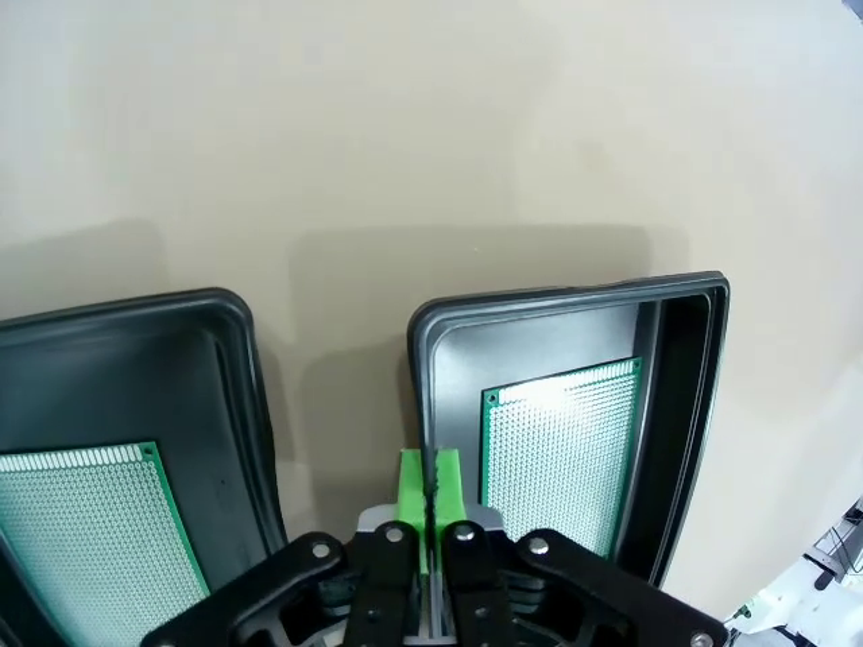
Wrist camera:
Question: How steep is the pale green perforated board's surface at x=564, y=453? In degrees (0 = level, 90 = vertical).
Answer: 2°

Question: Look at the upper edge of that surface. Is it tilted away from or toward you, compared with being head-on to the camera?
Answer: toward

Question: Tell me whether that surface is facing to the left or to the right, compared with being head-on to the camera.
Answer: right

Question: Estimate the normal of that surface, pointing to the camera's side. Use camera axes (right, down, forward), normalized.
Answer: (0.32, 0.26, -0.91)

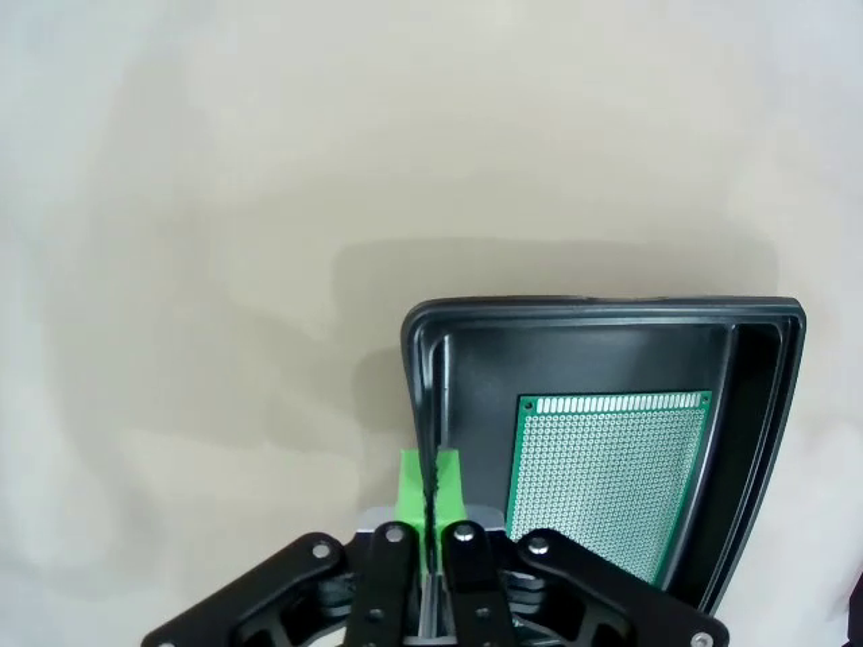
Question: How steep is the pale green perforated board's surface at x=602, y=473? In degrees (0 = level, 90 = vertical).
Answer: 2°

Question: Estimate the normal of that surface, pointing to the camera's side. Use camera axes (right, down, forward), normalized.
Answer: (0.02, 0.28, -0.96)

